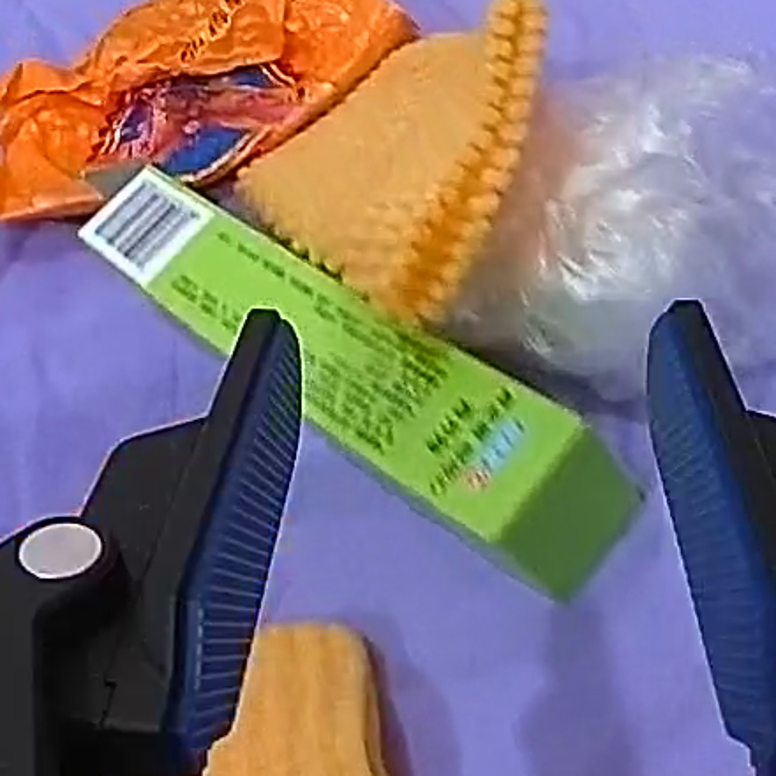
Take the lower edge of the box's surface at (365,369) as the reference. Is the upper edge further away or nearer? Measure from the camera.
Further away

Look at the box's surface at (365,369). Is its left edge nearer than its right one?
No

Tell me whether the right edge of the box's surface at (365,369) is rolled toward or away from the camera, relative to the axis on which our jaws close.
Toward

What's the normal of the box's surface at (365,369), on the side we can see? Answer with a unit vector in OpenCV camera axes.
(-0.41, -0.46, -0.79)

